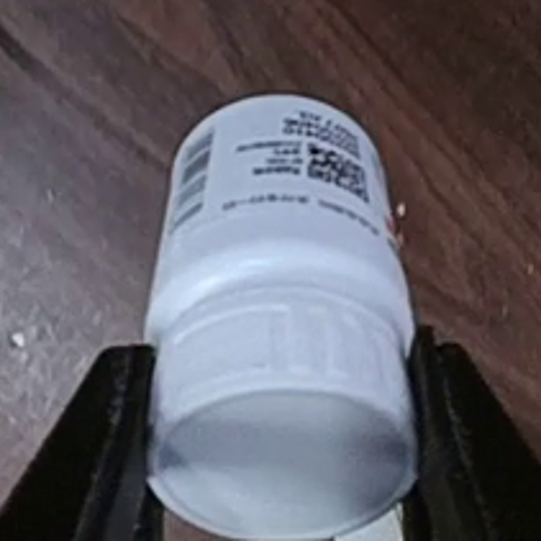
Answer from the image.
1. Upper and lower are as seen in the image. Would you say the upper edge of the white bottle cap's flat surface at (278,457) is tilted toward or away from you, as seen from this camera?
toward me
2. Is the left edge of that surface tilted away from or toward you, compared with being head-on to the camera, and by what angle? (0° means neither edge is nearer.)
0°
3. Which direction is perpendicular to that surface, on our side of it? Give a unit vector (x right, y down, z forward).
[-0.01, 0.50, -0.87]
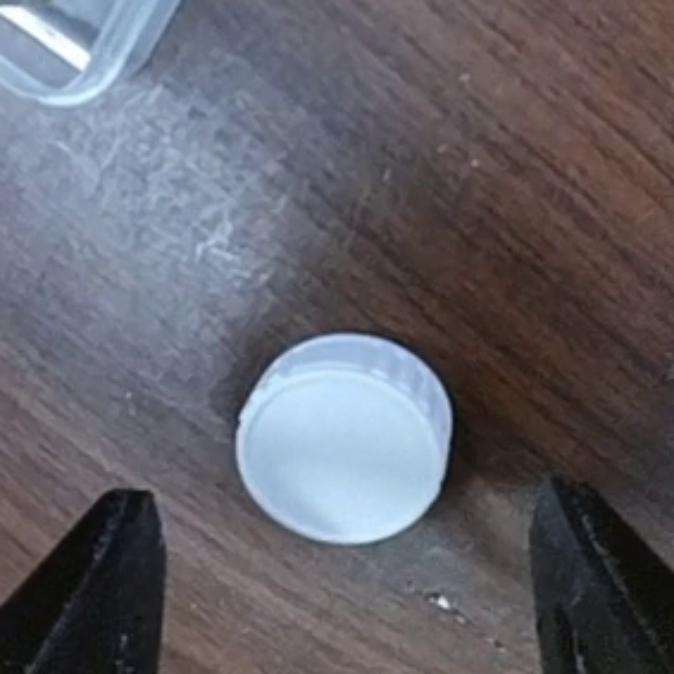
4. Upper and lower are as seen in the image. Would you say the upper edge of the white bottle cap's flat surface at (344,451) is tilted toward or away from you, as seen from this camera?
toward me
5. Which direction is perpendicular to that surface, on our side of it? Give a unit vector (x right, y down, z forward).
[-0.16, 0.33, -0.93]
